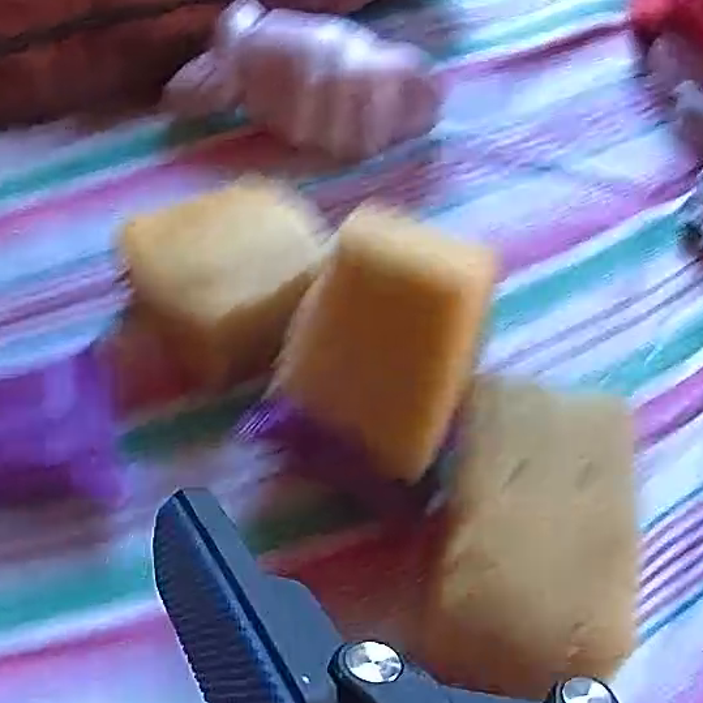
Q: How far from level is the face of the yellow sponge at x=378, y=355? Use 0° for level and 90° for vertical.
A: 63°
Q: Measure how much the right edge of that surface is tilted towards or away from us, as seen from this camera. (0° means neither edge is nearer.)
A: 21° towards
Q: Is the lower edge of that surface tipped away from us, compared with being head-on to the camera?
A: Yes
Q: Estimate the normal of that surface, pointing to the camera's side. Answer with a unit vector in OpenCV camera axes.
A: (-0.36, 0.37, -0.86)
